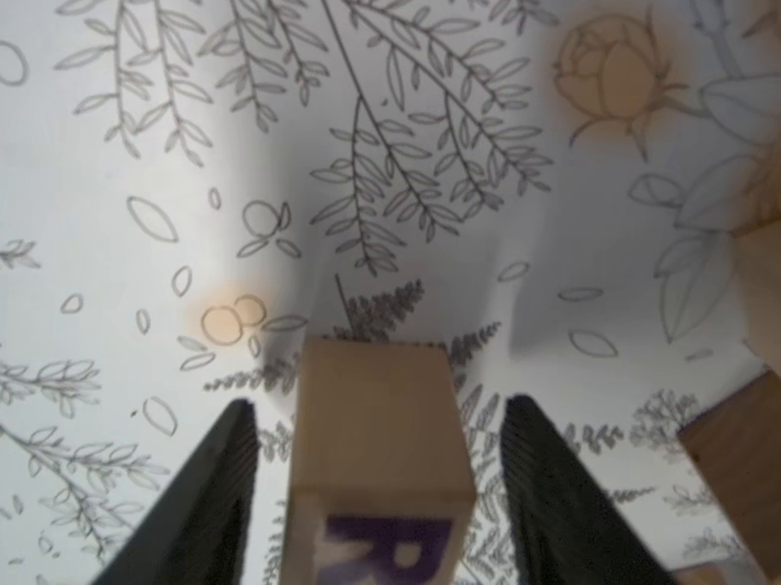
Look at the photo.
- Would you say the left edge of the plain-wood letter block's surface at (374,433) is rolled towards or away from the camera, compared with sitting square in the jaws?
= Towards the camera.
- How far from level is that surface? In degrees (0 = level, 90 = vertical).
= 89 deg.
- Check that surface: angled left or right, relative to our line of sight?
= Right.
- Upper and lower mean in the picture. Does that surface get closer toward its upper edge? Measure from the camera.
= No.
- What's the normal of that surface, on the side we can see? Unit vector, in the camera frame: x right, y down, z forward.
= (0.17, -0.79, -0.59)
